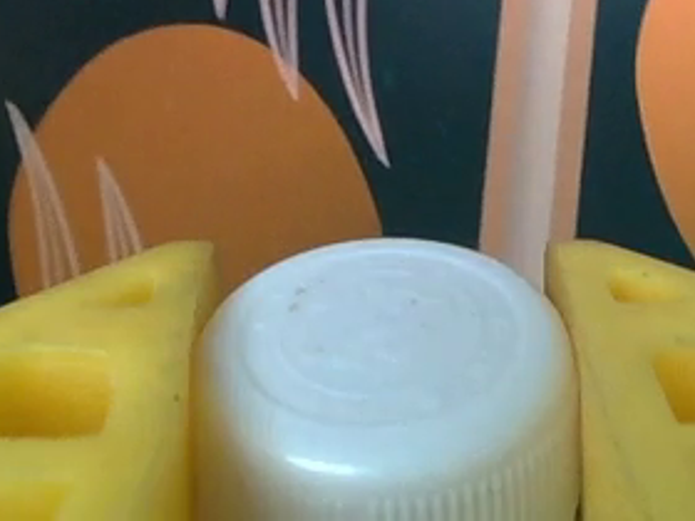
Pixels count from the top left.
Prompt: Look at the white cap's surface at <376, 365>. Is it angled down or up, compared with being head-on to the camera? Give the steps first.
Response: Normal (right, down, forward): [-0.09, -0.75, -0.66]
Result: Up

